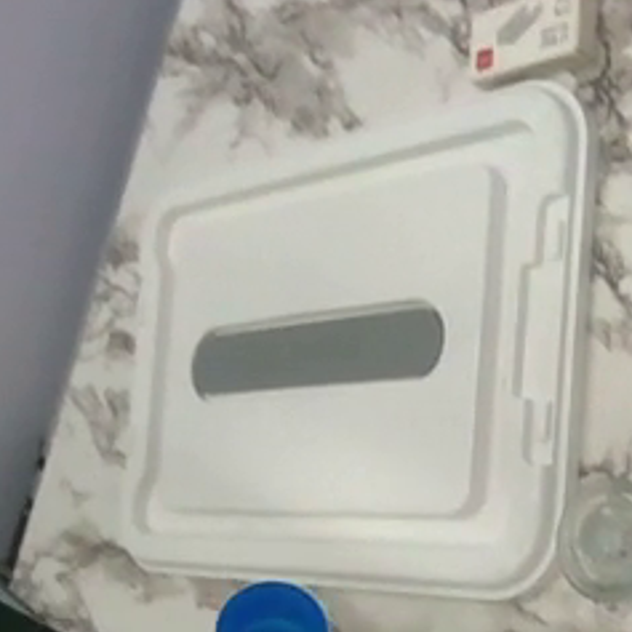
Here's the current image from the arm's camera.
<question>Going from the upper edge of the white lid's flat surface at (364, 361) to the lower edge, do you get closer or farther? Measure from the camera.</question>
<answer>closer</answer>
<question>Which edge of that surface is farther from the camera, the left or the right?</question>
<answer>the left edge</answer>
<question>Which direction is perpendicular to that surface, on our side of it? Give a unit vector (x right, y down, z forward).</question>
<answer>x=-0.72, y=-0.21, z=-0.67</answer>
